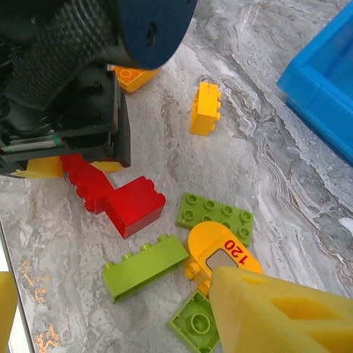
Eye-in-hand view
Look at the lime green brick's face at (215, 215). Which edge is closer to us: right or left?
the left edge
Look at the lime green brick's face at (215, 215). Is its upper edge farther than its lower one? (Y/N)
Y
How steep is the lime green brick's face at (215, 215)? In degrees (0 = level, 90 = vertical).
2 deg
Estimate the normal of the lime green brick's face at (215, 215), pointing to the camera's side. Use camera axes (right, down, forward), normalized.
[0.18, -0.51, -0.84]
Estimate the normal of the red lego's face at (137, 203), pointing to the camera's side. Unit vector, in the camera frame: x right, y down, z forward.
[0.21, -0.50, -0.84]
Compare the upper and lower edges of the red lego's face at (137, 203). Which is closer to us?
the lower edge
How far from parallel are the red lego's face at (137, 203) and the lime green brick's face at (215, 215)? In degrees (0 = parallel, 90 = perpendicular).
1 deg
